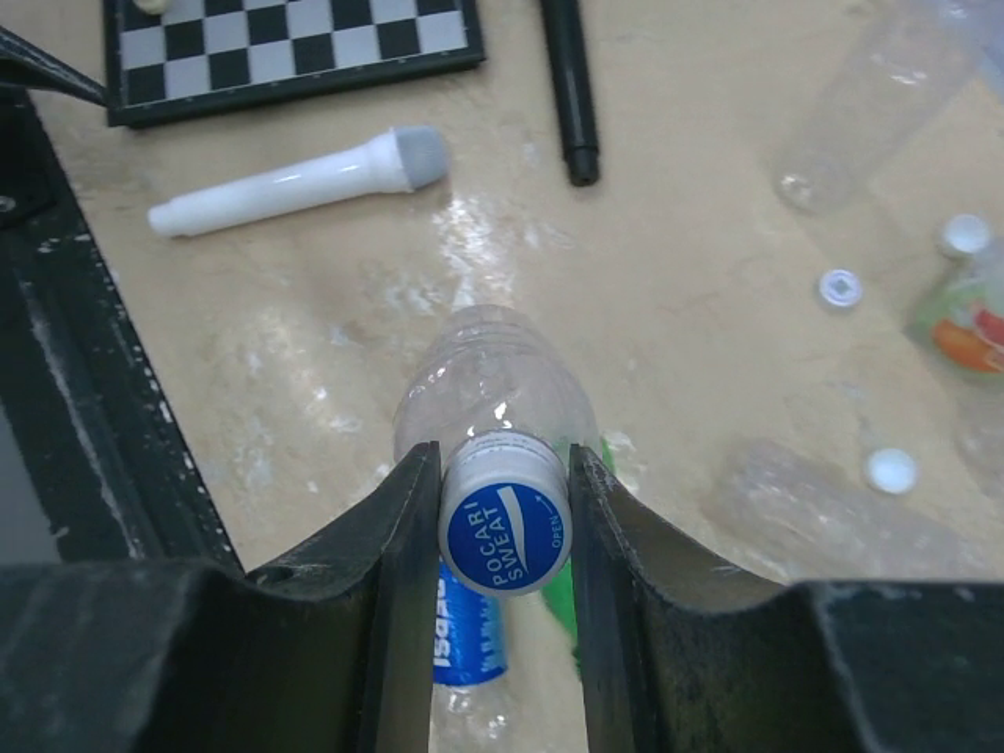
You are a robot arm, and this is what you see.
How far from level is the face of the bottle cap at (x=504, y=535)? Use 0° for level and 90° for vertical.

23 degrees.

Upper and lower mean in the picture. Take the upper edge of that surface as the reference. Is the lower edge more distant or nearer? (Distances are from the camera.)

More distant.

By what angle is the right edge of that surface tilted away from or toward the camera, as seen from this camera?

3 degrees away.

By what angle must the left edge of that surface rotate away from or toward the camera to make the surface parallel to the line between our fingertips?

Turn it 4 degrees away from the camera.

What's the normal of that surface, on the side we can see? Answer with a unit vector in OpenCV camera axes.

x=0.04, y=0.18, z=-0.98

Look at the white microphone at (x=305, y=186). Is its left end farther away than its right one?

Yep.

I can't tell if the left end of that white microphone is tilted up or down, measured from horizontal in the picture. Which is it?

Down.

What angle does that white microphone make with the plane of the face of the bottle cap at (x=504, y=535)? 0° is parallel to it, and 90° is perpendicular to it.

6 degrees.

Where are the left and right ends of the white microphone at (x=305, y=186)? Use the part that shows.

(x=151, y=227) and (x=446, y=149)

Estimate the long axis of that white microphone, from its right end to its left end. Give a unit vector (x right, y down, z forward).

x=-0.97, y=0.21, z=0.10

